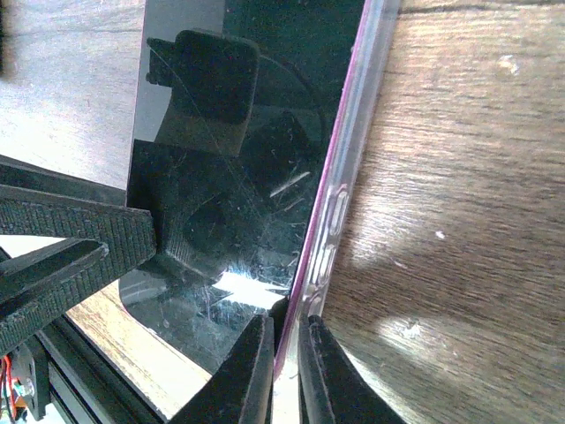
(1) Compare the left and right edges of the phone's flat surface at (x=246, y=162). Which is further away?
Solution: left
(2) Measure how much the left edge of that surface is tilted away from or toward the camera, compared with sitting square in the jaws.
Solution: away by 32 degrees
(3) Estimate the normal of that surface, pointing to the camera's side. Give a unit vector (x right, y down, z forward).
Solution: (-0.54, 0.11, -0.84)
